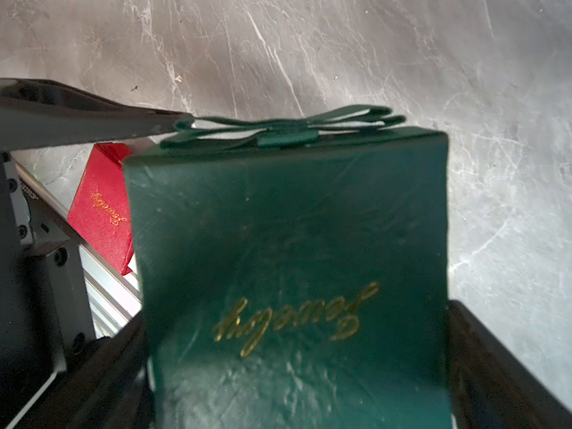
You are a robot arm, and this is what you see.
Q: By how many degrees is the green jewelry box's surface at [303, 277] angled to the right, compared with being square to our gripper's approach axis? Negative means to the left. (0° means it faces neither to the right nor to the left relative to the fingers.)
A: 5
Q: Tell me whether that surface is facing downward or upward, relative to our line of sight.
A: Down
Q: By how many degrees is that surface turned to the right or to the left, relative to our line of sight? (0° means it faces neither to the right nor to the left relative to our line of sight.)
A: Right by 4°
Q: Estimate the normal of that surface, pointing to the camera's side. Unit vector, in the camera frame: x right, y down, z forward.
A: [0.01, 0.32, -0.95]
